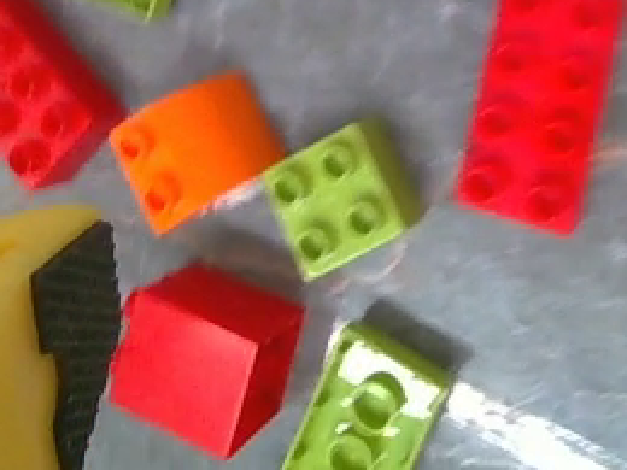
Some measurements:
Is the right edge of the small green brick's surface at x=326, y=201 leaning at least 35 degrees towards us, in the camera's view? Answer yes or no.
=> No
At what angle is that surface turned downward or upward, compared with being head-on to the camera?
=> Downward by 10 degrees
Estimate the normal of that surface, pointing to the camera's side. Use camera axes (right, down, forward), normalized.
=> [-0.37, 0.19, -0.91]
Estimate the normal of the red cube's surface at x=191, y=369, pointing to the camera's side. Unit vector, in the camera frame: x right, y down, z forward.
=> [-0.40, 0.21, -0.90]
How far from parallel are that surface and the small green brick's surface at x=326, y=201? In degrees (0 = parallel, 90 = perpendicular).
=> 2 degrees
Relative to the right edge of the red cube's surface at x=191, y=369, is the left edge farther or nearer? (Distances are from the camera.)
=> Farther
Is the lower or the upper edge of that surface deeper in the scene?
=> The lower edge
